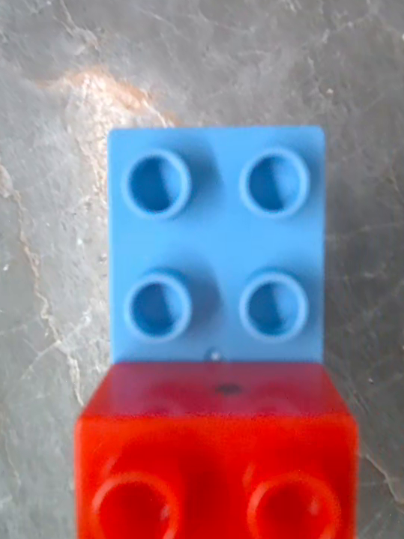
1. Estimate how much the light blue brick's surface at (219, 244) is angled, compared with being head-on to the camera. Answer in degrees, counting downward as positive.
3
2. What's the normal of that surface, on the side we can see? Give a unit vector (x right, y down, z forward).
(-0.01, 0.09, -1.00)
